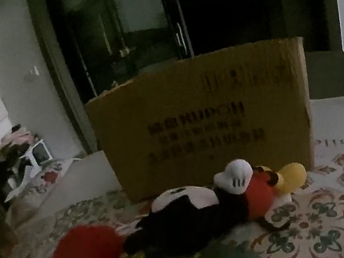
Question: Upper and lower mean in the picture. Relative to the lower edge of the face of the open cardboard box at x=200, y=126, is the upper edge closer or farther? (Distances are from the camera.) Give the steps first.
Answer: Normal (right, down, forward): x=-0.29, y=0.38, z=-0.88
Result: closer

